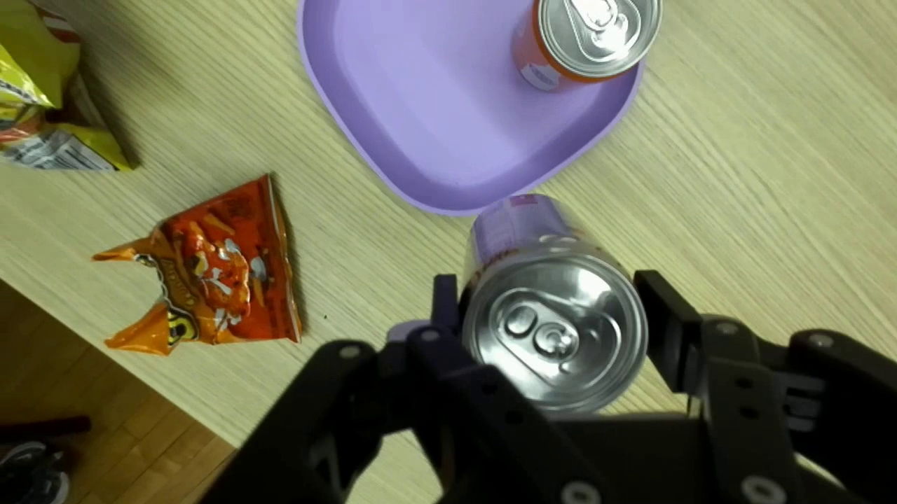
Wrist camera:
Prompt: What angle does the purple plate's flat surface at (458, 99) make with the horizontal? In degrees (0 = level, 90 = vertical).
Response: 0 degrees

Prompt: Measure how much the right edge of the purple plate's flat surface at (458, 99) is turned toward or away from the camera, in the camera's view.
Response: 1 degree toward

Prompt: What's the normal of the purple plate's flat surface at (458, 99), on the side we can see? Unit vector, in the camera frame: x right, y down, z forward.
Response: (-0.04, 0.24, -0.97)

